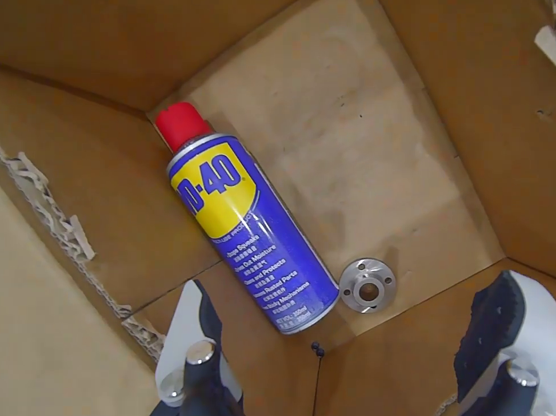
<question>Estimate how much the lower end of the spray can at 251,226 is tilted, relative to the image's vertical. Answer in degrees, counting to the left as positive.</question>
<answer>-34</answer>
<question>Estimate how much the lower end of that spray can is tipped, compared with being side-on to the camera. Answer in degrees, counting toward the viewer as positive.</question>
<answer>4</answer>
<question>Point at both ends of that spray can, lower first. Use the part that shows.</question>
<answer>317,321 and 170,106</answer>
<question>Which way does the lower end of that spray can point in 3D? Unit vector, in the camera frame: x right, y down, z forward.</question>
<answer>[0.53, 0.84, -0.07]</answer>
